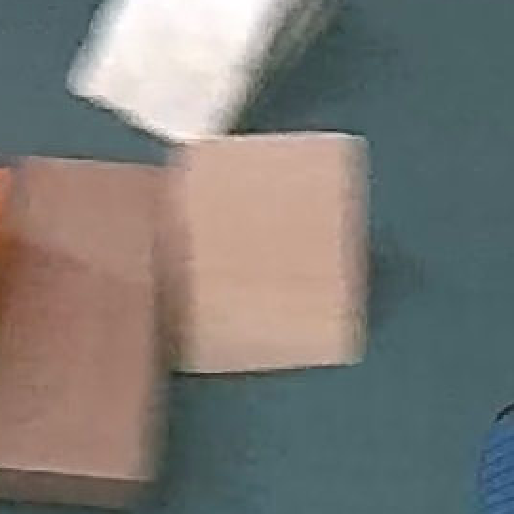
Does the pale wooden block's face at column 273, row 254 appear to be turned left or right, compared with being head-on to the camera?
Right.
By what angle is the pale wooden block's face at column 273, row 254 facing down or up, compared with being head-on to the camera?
8 degrees down.
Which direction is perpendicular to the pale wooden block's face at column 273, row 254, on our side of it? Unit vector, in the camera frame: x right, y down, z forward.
[0.22, 0.14, -0.96]
